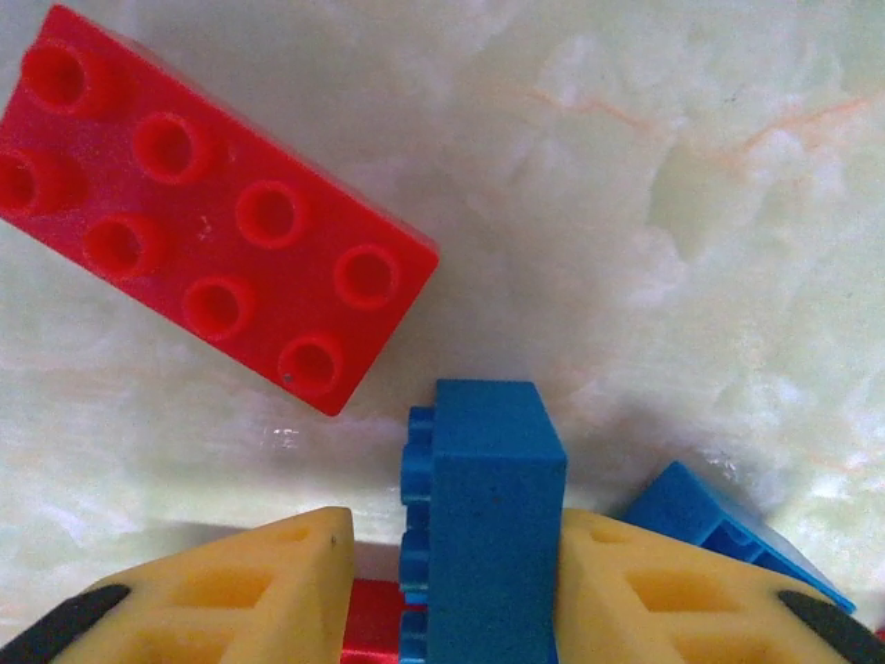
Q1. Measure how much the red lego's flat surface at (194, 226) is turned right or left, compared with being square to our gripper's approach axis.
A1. right by 4 deg

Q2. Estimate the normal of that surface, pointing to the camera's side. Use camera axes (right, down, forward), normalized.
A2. x=0.04, y=0.20, z=-0.98

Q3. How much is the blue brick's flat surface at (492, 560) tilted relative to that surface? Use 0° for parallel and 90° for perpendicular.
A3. 3 deg

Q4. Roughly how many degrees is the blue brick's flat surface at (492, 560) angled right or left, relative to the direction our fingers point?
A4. right by 1 deg

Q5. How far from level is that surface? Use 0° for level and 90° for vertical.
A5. 3 deg

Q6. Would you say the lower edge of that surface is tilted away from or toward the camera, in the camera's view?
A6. away from the camera

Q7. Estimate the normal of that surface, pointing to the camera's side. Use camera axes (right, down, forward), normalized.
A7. x=0.00, y=0.19, z=-0.98

